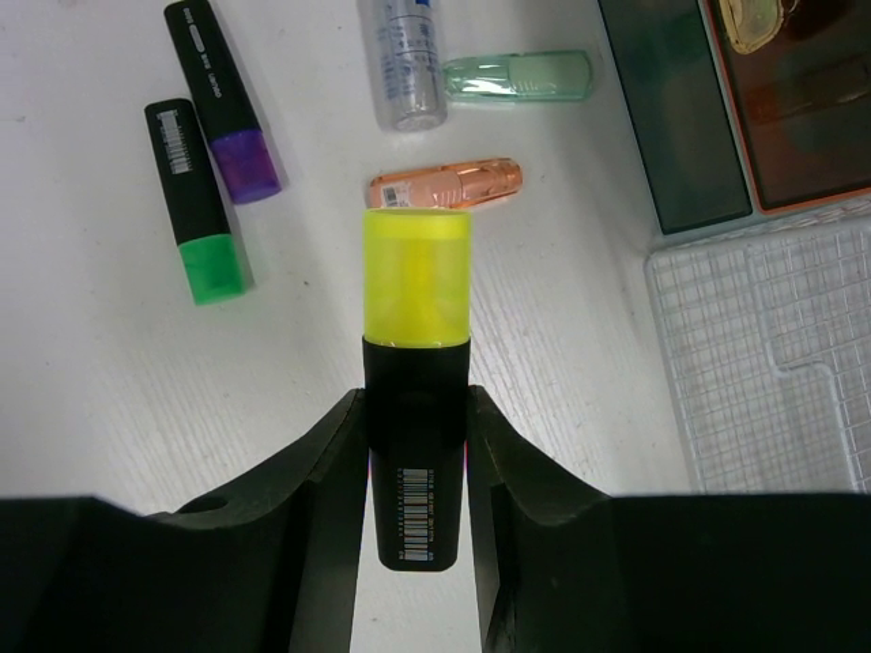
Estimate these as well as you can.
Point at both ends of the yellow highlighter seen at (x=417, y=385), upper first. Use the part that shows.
(x=414, y=209) and (x=421, y=571)
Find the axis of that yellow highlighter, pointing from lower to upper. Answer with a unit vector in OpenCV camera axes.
x=-0.01, y=-0.95, z=-0.32
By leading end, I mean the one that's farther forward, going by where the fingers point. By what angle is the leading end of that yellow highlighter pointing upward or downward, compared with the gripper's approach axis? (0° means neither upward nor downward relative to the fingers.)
59 degrees upward
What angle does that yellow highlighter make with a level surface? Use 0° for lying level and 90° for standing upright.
17 degrees
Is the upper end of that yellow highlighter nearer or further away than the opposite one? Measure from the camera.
Nearer
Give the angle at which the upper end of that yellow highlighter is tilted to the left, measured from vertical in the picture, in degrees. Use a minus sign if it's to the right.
1
